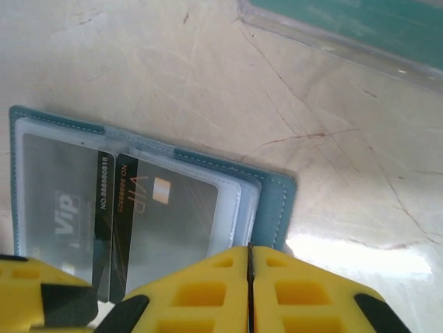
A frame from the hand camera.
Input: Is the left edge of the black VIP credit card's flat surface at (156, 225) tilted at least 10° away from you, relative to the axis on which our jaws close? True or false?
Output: true
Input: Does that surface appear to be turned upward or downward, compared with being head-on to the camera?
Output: downward
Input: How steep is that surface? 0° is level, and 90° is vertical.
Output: 0°
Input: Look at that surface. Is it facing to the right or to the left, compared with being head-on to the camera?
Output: to the left
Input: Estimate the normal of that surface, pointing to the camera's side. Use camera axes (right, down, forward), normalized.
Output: x=-0.40, y=0.25, z=-0.88
